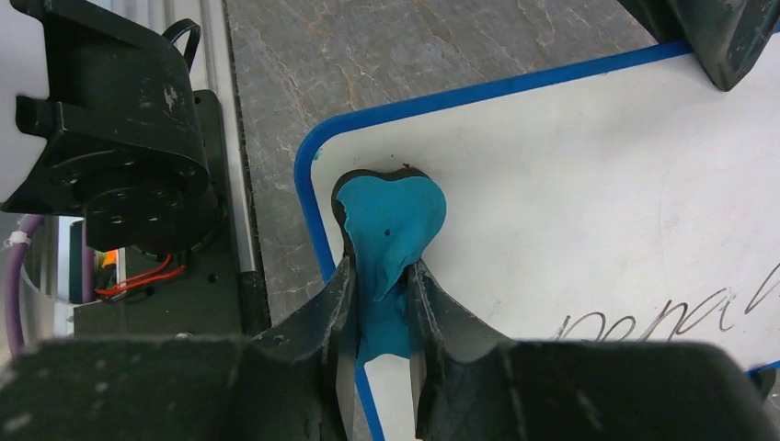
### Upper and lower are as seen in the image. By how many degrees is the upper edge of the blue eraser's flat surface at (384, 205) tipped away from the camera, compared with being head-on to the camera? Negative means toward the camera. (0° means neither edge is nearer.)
5

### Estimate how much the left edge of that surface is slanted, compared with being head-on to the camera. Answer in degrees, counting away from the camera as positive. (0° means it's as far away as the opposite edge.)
-9

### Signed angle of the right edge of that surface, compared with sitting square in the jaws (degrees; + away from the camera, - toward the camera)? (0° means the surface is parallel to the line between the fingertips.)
10

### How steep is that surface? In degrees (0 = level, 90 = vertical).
17 deg

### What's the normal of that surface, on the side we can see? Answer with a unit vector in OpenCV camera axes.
(0.17, -0.05, -0.98)

